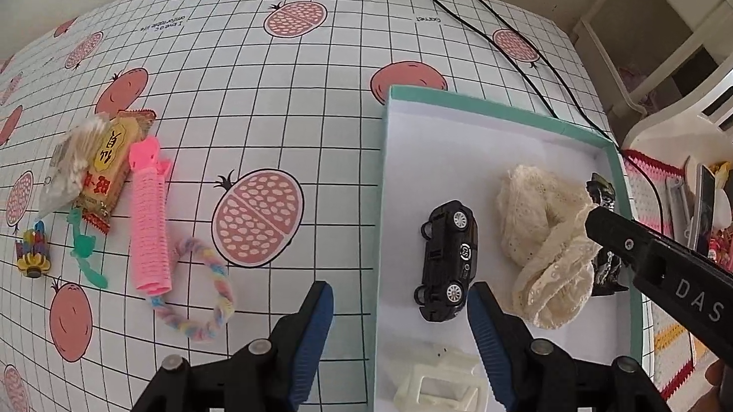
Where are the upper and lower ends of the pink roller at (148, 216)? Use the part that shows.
(151, 136) and (156, 295)
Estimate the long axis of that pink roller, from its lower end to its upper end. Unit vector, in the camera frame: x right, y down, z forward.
x=-0.36, y=-0.85, z=0.40
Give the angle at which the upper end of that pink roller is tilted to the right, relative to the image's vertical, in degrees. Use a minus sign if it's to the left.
-2
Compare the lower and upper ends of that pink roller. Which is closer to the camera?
The lower end.
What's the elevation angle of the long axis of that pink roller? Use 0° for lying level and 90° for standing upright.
7 degrees.
